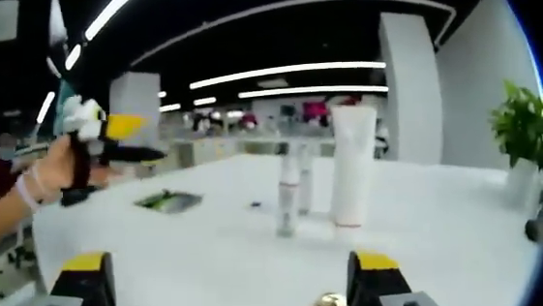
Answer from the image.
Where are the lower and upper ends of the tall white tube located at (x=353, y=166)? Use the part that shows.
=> (x=347, y=226) and (x=353, y=105)
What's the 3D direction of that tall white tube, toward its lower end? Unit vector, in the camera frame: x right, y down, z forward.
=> [0.02, 0.99, 0.10]
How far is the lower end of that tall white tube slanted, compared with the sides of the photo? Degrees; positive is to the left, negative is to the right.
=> 3
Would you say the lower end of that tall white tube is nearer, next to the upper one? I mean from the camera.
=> No.
